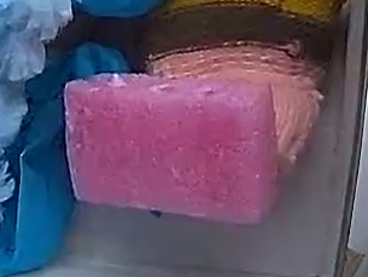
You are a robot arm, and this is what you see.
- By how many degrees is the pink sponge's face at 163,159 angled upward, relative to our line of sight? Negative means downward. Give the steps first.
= Normal (right, down, forward): [-0.39, 0.32, -0.86]
Result: -22
